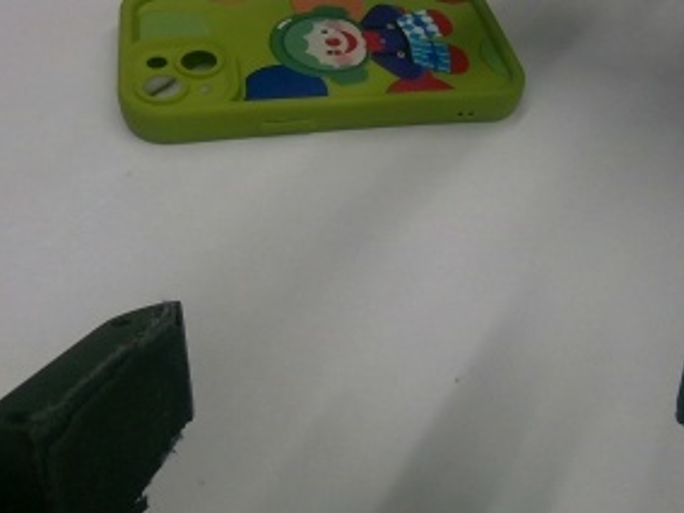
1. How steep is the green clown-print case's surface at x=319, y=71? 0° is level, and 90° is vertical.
1 degree
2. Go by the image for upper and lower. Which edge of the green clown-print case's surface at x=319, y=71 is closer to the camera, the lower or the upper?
lower
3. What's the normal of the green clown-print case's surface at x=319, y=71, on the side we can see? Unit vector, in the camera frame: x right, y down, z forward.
[0.06, -0.57, -0.82]
